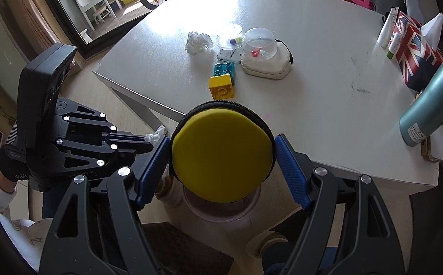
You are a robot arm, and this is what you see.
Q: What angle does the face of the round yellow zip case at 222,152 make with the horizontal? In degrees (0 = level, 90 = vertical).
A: 39°.
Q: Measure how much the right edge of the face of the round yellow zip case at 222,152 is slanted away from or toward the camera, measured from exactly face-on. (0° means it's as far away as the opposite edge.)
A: 1° away.
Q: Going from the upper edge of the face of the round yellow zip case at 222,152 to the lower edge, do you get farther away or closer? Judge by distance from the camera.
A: Farther away.
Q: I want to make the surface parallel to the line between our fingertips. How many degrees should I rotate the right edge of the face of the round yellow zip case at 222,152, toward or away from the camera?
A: Turn it 1° toward the camera.
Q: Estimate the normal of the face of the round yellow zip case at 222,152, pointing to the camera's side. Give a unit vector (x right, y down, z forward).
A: (0.02, 0.27, -0.96)
